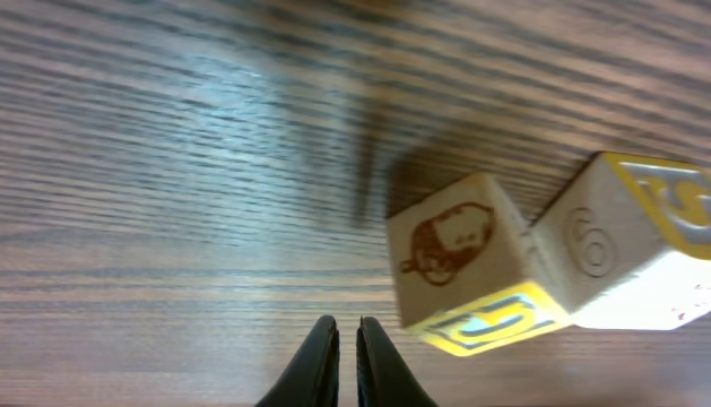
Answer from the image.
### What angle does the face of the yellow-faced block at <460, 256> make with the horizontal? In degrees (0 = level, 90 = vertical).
85°

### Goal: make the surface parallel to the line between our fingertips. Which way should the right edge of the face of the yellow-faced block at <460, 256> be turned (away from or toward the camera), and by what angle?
Turn it 42° away from the camera

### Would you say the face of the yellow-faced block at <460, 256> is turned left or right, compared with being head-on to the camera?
Left

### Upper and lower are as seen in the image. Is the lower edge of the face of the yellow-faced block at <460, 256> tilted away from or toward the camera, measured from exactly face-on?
Toward the camera

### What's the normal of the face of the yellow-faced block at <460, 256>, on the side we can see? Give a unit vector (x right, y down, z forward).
[-0.65, -0.38, -0.65]

